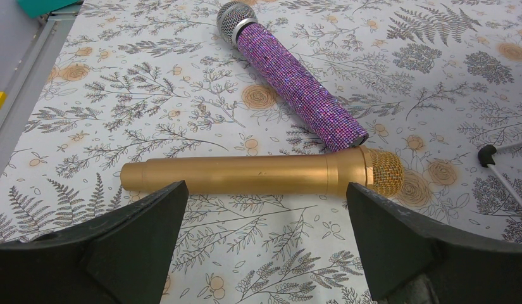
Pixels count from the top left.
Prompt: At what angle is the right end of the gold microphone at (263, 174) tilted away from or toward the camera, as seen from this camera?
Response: toward by 5 degrees

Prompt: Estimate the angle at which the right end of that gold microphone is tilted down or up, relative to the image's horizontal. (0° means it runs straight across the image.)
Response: up by 1 degree

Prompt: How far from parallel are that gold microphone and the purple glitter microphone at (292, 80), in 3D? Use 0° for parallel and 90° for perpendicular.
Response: 56 degrees

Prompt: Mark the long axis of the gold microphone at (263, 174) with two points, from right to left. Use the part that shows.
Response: (402, 171) and (120, 176)

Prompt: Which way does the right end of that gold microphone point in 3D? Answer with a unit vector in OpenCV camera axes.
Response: x=1.00, y=-0.02, z=-0.08

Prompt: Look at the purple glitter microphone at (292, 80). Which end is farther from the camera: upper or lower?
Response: upper

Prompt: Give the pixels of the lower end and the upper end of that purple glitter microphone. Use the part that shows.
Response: (356, 148) and (222, 6)

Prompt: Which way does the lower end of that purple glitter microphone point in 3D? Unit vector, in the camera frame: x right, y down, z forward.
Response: x=0.54, y=0.73, z=-0.41

